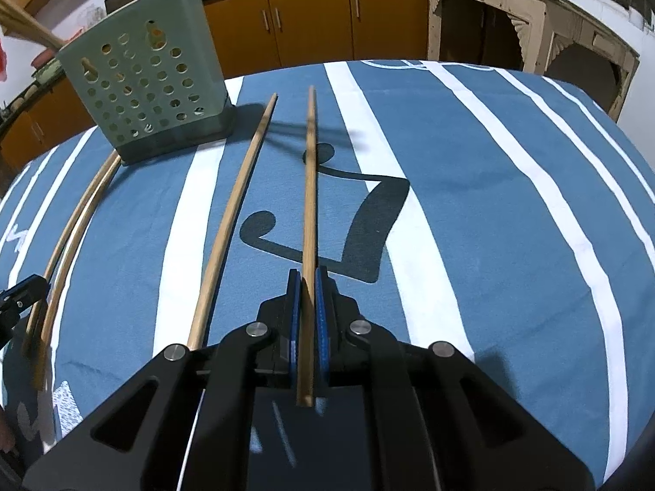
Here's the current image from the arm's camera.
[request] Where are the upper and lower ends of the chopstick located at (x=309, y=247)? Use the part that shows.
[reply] (x=312, y=85) and (x=306, y=406)
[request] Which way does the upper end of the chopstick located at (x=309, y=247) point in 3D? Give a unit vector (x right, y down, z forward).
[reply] [-0.03, -0.84, 0.55]
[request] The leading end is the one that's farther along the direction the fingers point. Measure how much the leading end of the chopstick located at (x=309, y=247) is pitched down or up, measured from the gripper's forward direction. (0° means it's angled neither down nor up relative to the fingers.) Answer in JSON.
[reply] {"direction": "up", "degrees": 34}
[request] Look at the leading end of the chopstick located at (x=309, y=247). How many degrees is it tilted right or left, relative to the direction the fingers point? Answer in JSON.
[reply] {"direction": "right", "degrees": 1}
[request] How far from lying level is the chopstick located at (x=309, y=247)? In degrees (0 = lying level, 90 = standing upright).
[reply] 2°
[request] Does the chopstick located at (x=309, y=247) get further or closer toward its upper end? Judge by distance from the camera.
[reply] further
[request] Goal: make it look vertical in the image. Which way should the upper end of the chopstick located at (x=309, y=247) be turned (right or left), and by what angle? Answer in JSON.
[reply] {"turn": "left", "degrees": 1}
